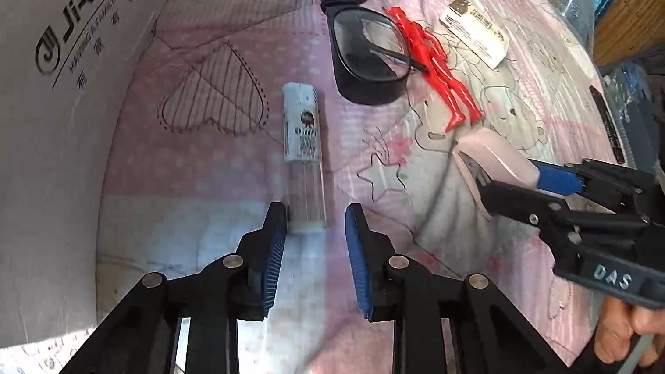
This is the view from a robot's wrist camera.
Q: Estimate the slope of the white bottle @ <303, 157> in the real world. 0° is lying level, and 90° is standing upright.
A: 2 deg
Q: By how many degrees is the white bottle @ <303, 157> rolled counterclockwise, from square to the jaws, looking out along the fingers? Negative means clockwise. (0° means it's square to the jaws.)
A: 5
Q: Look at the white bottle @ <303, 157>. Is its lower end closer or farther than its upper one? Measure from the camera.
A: Closer
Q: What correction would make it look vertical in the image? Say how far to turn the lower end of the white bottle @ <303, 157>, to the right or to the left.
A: Turn it to the left by 3 deg
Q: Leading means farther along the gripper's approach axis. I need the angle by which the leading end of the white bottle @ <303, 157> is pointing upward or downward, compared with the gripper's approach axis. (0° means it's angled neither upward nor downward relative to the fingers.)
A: Upward by 52 deg
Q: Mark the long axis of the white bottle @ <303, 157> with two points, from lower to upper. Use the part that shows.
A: <308, 231> and <299, 82>
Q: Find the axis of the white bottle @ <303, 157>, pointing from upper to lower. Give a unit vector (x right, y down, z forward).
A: [0.09, 0.97, -0.21]
